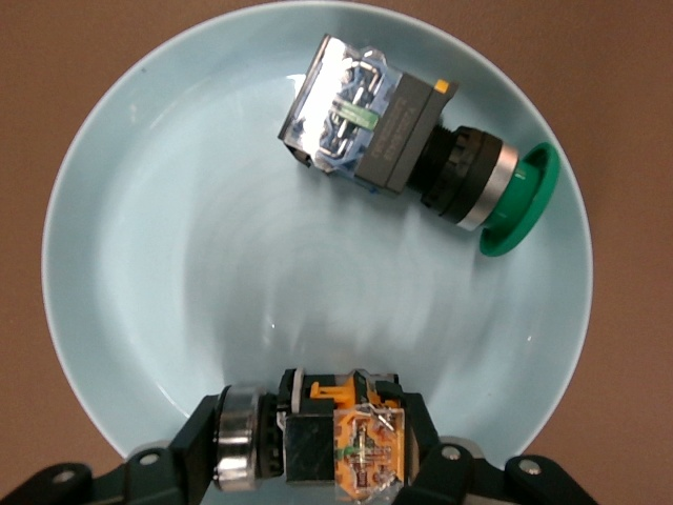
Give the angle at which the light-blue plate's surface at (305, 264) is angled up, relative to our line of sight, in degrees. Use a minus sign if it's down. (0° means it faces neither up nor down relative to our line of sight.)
-11
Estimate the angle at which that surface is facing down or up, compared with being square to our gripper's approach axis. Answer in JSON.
{"direction": "down", "degrees": 4}
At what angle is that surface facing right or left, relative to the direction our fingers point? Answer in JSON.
{"direction": "left", "degrees": 1}
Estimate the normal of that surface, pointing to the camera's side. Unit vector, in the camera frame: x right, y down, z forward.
x=-0.03, y=0.15, z=-0.99
